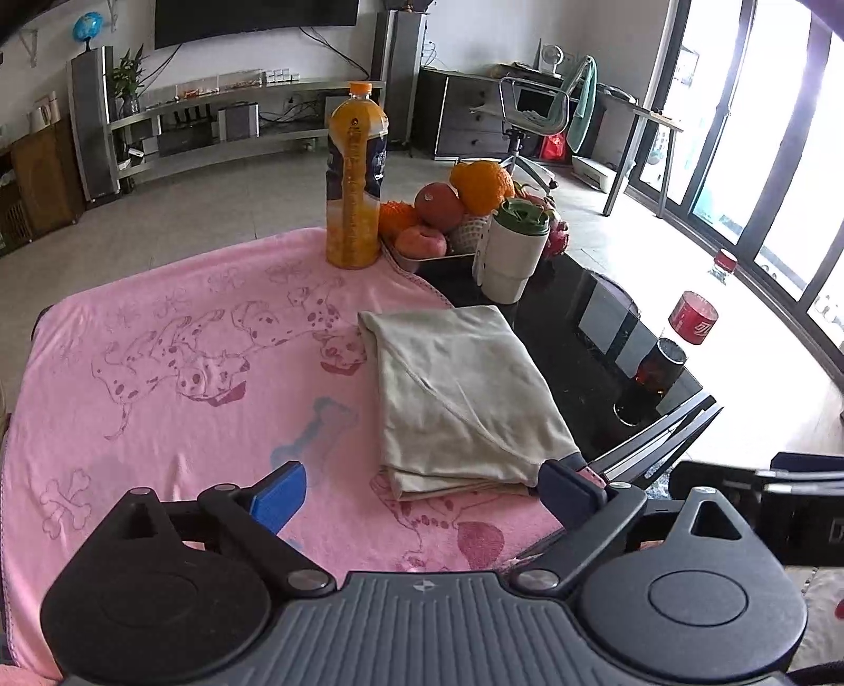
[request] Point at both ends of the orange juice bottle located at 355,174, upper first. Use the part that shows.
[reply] 362,82 and 351,268
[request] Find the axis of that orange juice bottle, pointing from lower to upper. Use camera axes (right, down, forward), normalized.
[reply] x=0.11, y=-0.77, z=-0.63
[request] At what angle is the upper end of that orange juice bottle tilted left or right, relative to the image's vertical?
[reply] right by 3 deg
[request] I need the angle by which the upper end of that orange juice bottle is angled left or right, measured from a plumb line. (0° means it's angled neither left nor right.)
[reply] 0 deg
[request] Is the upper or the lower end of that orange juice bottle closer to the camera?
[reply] the upper end
